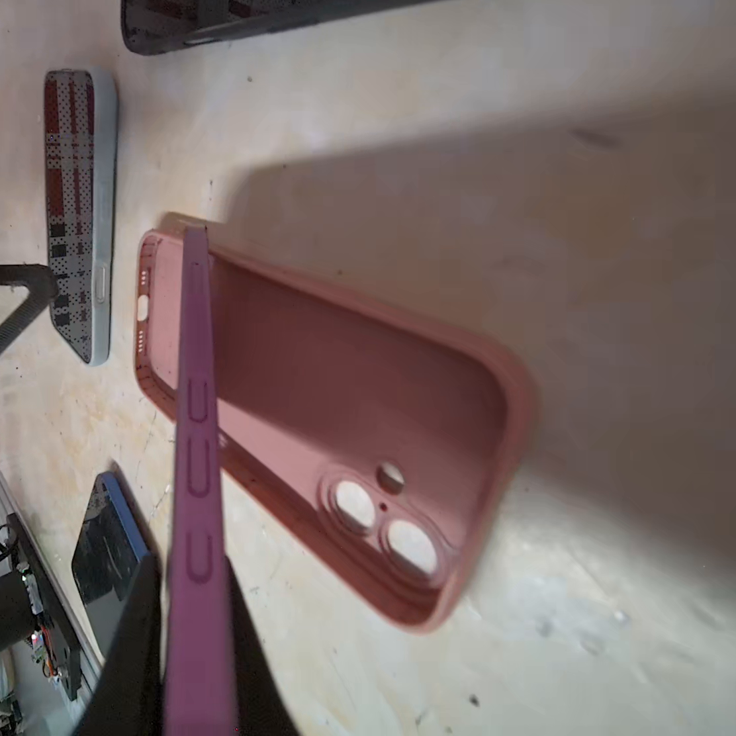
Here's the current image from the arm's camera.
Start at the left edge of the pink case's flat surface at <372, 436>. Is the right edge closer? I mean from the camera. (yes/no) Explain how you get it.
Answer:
Normal (right, down, forward): [-0.54, 0.22, -0.81]
Result: Yes.
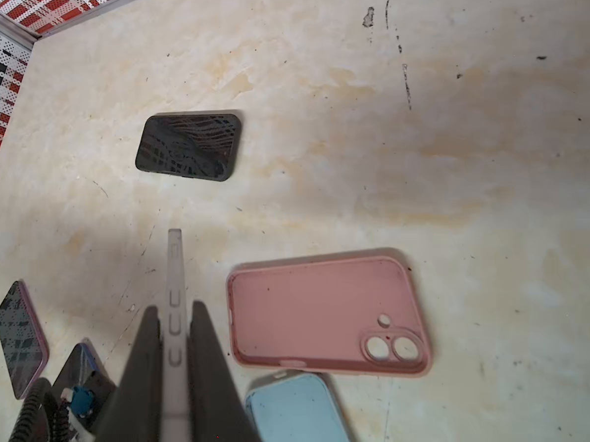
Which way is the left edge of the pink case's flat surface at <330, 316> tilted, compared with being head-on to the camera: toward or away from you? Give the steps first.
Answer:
Normal (right, down, forward): [-0.28, -0.16, -0.95]
Result: Away from me.
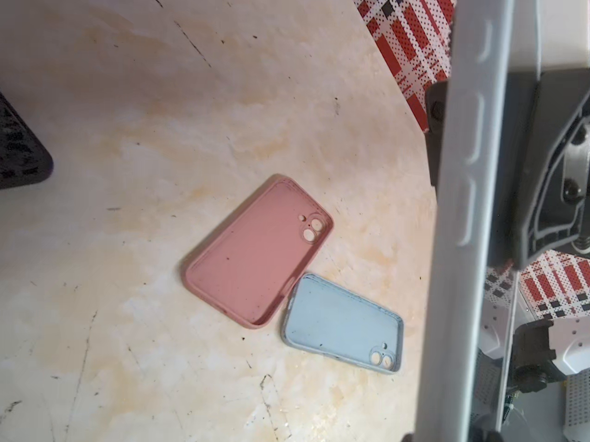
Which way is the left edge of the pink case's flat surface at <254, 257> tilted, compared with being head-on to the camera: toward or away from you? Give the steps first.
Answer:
Normal (right, down, forward): [0.49, -0.40, -0.77]
Result: Toward me.
